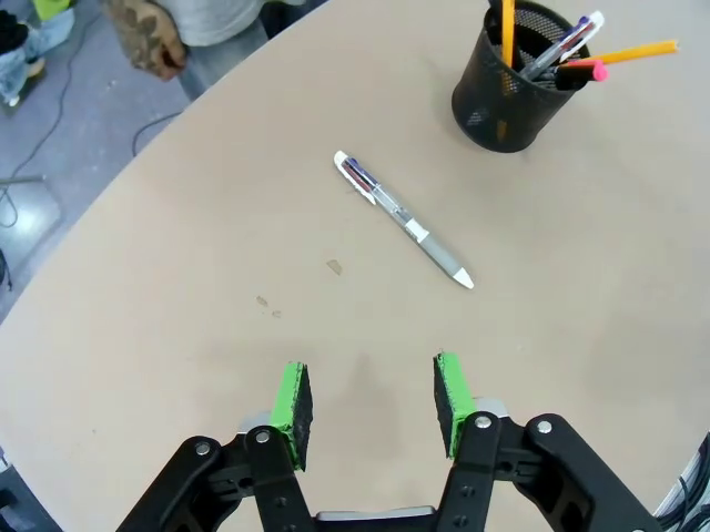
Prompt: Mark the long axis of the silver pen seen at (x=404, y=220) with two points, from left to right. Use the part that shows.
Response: (x=335, y=155) and (x=472, y=286)

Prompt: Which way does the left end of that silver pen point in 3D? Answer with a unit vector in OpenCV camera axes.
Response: (-0.71, -0.70, 0.07)

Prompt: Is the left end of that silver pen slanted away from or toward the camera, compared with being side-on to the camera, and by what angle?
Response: Away by 4°.

